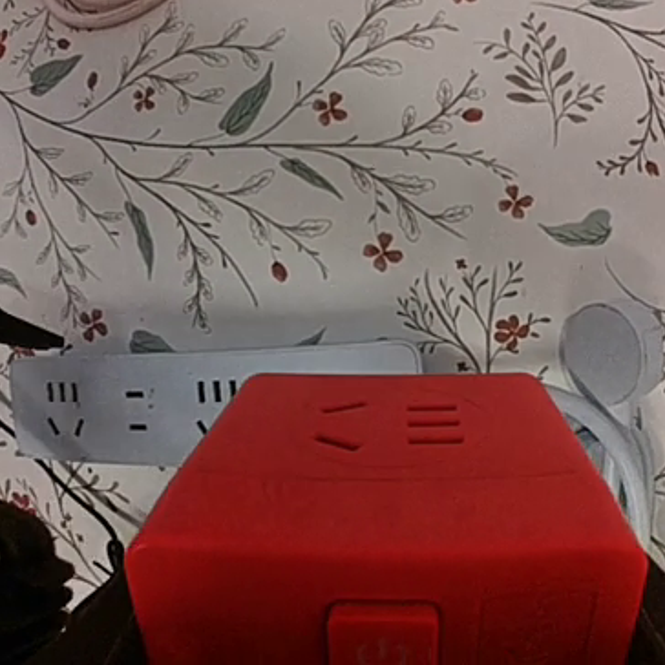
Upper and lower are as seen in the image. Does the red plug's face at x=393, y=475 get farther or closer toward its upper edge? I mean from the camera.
Farther

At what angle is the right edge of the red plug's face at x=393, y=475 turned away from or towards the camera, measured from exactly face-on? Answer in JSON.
{"direction": "none", "degrees": 0}

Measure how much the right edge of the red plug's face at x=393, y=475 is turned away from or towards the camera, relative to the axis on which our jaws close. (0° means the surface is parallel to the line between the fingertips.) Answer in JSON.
{"direction": "away", "degrees": 1}

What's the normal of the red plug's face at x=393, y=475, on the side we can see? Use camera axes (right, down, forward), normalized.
x=-0.02, y=-0.96, z=-0.27

